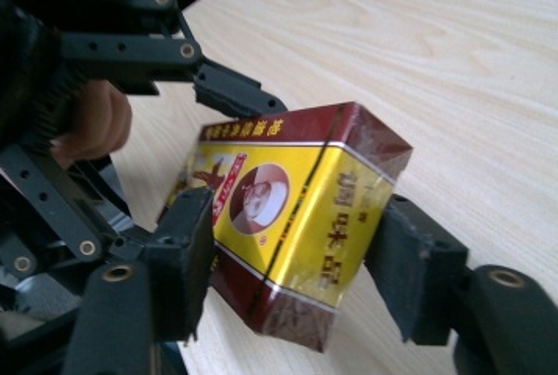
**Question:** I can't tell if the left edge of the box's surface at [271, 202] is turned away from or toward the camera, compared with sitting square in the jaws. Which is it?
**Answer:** Away from the camera.

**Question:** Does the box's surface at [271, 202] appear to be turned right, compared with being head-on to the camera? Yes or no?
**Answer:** No.

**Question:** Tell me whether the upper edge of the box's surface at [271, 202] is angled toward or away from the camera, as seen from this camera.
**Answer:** Away from the camera.

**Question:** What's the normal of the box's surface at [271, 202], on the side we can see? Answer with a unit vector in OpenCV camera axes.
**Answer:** [-0.72, -0.36, -0.59]

